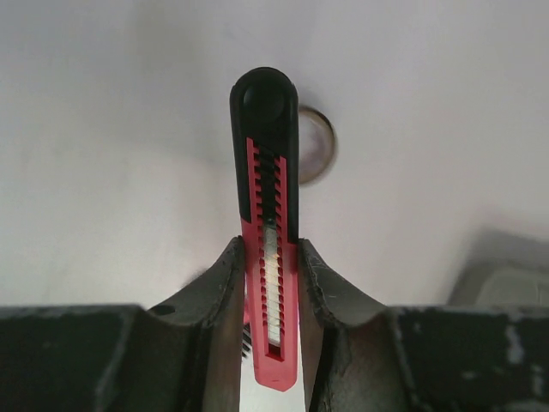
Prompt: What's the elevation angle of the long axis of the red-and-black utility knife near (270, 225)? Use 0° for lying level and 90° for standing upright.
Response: 8 degrees.

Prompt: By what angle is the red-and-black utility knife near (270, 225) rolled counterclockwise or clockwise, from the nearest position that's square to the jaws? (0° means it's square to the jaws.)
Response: Counterclockwise by 2 degrees.

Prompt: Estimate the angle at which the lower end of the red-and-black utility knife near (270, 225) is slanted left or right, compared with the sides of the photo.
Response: Right by 3 degrees.

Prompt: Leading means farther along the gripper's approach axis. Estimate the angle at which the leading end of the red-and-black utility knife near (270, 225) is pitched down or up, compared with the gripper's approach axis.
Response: Up by 64 degrees.

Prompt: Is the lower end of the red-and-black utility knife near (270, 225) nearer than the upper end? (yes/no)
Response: No.

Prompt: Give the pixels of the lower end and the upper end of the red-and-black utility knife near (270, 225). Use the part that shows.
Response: (278, 390) and (262, 68)

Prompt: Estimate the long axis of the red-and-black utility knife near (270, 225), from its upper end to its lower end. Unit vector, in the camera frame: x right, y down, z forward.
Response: (0.04, 0.91, 0.41)

